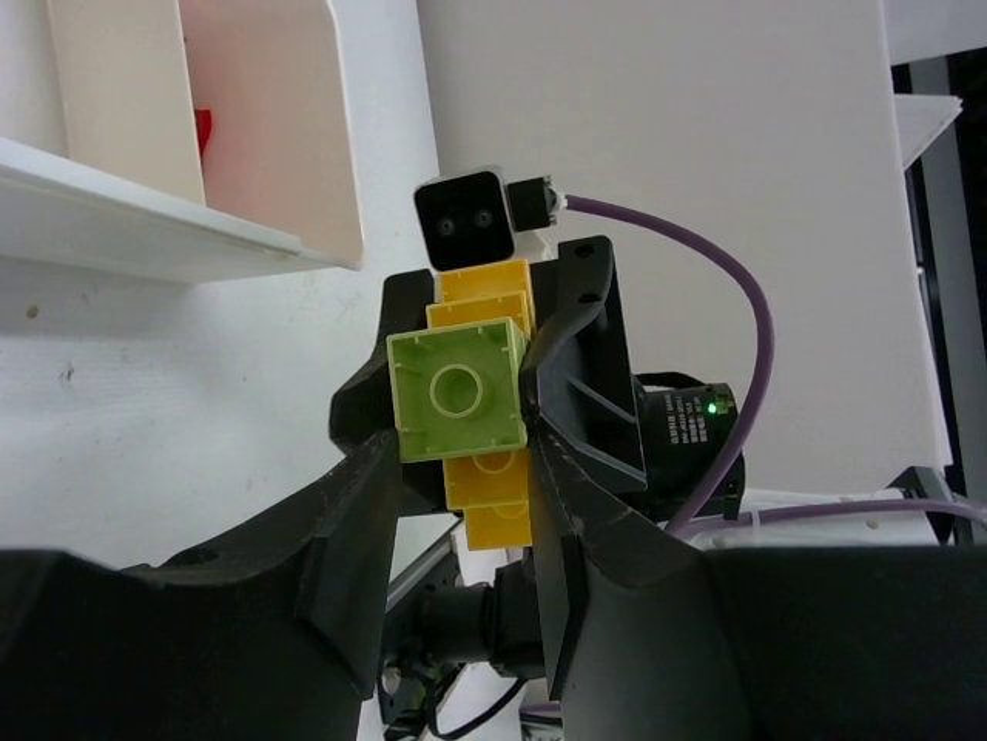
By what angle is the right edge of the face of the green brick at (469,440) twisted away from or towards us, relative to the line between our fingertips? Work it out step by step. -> Normal (right, down, forward): (-0.16, -0.09, -0.98)
Line between the fingertips: (1.00, -0.01, -0.01)
Result: 9° towards us
